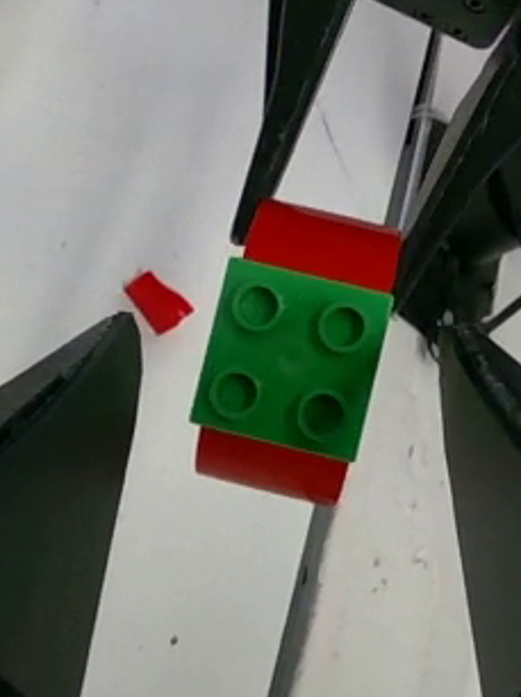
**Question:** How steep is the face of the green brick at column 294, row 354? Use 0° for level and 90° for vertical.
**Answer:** 49°.

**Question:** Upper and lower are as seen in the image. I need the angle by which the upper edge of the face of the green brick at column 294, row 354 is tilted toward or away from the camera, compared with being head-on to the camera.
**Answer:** Toward the camera by 5°.

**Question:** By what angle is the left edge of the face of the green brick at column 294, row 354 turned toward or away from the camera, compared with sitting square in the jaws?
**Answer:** 0°.

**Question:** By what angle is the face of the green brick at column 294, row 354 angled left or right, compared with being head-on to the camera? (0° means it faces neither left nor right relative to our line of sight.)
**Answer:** Left by 3°.

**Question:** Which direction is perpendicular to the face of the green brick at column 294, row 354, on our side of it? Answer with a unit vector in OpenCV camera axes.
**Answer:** [-0.08, 0.08, -0.99]

